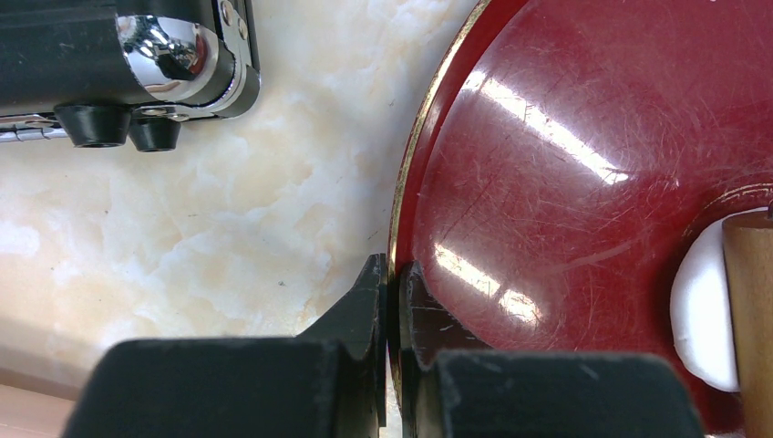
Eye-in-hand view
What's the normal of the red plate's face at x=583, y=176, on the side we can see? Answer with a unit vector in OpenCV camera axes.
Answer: x=0.04, y=0.16, z=-0.99
